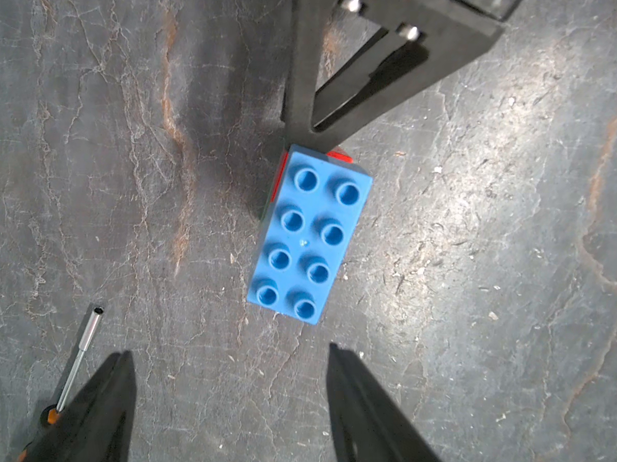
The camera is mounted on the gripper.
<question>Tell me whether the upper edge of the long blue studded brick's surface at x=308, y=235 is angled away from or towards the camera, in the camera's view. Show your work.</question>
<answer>Normal (right, down, forward): [0.00, 0.32, -0.95]
Result: towards</answer>
